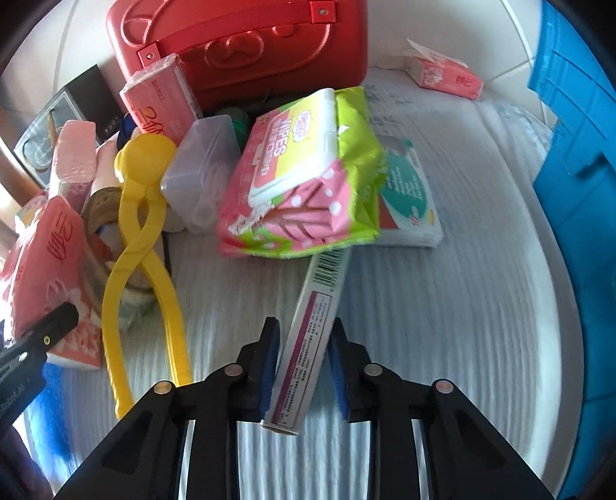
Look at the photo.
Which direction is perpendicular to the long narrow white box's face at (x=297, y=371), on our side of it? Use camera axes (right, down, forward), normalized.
[0.09, -0.48, -0.87]
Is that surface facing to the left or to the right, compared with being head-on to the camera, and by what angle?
To the right by 3 degrees.
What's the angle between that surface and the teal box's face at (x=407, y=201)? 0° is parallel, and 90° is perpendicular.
7 degrees.
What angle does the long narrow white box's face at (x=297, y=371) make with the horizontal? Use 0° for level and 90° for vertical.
10 degrees.
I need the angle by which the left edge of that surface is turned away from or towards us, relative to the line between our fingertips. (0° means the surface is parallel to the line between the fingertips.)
Towards us by 4 degrees.
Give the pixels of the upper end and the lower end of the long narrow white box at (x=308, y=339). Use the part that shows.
(x=334, y=243) and (x=279, y=433)
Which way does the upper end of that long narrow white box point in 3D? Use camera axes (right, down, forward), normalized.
[0.27, -0.84, 0.46]
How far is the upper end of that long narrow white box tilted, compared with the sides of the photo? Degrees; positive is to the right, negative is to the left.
16
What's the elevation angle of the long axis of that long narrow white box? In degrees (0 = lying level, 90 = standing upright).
1 degree.
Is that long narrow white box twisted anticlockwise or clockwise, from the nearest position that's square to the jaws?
Clockwise.
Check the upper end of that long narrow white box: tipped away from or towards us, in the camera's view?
Away from us.
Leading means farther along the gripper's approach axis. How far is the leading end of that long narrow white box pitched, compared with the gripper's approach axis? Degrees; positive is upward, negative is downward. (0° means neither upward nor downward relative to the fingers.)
50
